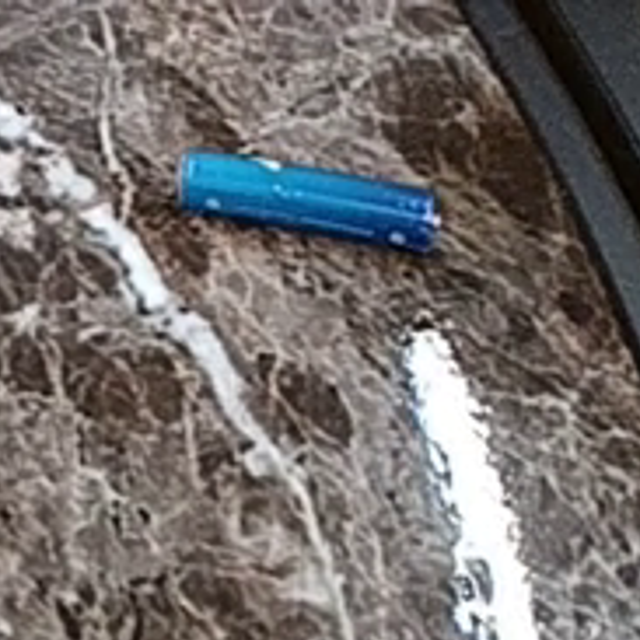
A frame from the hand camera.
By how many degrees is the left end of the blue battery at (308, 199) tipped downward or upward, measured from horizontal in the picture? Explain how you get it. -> Ends: left (180, 181); right (436, 222)
Result: Upward by 9°
